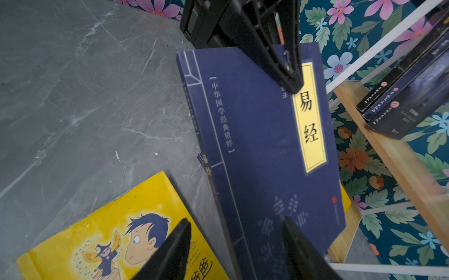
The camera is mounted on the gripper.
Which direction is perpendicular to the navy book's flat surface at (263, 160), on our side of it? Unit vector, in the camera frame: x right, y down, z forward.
[0.45, -0.06, -0.89]
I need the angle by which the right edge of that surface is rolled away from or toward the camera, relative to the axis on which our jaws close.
30 degrees away from the camera.
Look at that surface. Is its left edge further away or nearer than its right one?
Nearer.
